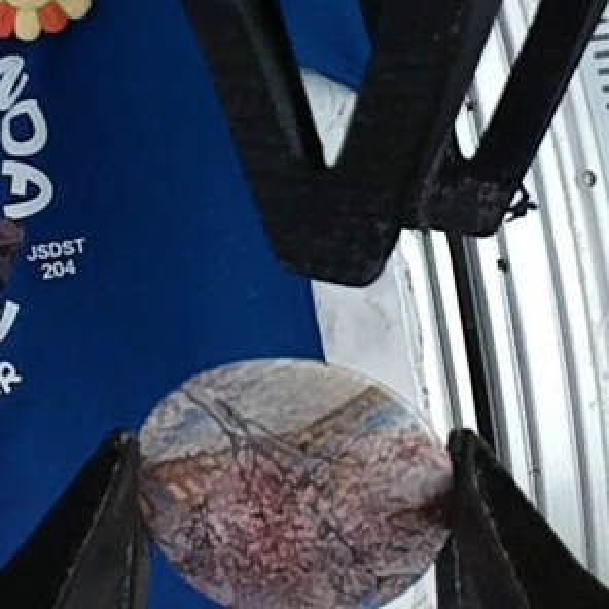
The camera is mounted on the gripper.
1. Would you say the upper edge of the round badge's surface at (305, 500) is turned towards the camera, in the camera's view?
yes
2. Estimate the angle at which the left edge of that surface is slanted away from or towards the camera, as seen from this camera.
6° away
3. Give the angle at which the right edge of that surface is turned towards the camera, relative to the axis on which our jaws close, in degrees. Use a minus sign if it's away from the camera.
6
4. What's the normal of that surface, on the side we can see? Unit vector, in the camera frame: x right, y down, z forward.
x=-0.09, y=0.23, z=-0.97
